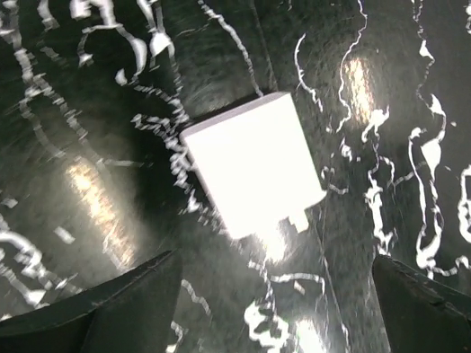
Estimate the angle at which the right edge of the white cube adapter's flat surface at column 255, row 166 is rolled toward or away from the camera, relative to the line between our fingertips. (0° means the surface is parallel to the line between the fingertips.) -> away by 16°
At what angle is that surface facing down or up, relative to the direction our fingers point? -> up by 29°
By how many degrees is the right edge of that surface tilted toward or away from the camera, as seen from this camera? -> away by 12°
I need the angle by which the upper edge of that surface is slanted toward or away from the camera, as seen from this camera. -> toward by 12°
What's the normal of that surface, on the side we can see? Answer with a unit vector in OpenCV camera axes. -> x=0.14, y=0.23, z=-0.96
